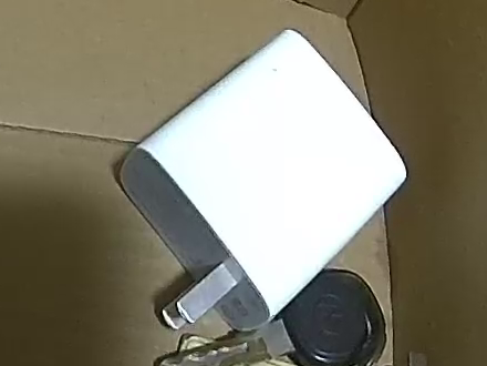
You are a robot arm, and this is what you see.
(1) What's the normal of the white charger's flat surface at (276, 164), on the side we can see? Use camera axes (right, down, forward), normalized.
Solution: x=0.34, y=-0.37, z=-0.87
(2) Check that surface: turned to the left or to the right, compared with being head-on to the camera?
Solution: To the right.
